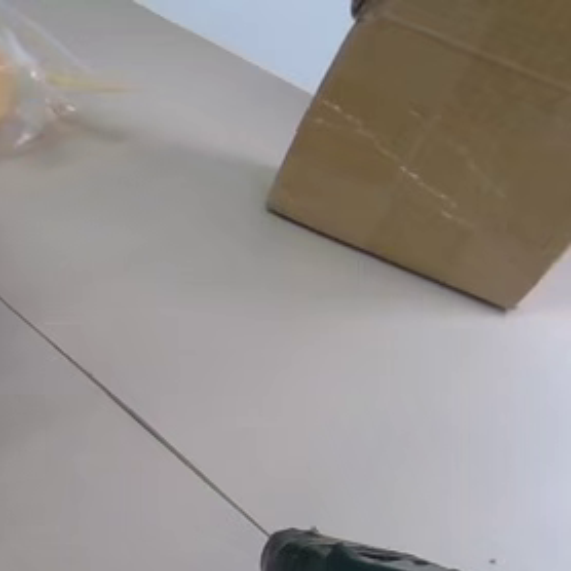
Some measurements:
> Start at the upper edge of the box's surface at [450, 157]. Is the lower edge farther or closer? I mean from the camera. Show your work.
Normal (right, down, forward): x=-0.22, y=0.36, z=-0.91
Result: farther
